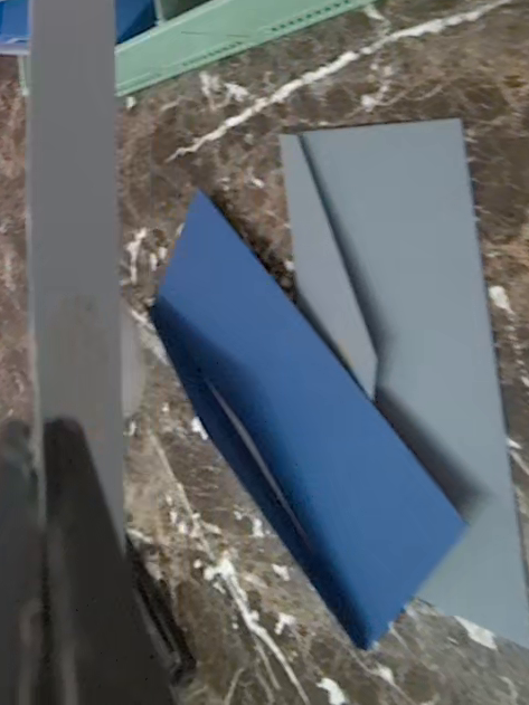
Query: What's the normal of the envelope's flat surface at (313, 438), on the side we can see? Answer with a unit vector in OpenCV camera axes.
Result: [-0.71, 0.20, -0.68]
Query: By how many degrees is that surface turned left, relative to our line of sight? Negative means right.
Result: 44
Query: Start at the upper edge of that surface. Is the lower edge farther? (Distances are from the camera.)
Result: Yes.
